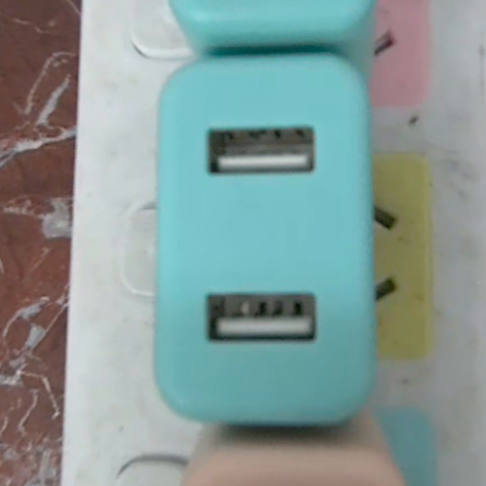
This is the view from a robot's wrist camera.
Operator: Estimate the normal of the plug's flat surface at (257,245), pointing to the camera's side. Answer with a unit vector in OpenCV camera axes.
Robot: [-0.13, -0.04, -0.99]
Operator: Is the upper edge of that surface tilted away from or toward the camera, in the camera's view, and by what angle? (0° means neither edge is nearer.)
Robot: 2 deg away
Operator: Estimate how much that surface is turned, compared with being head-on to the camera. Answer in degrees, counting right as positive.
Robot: -6
